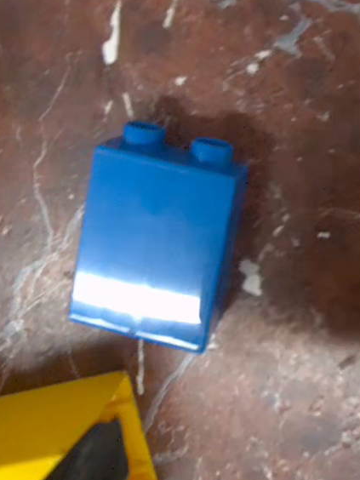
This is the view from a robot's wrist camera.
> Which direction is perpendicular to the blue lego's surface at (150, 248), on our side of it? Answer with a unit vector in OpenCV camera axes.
(-0.29, 0.29, -0.91)
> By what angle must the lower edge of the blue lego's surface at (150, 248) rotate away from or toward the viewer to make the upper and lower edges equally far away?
Turn it toward the viewer by 19°.
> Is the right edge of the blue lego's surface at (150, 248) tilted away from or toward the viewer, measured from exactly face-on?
Toward.
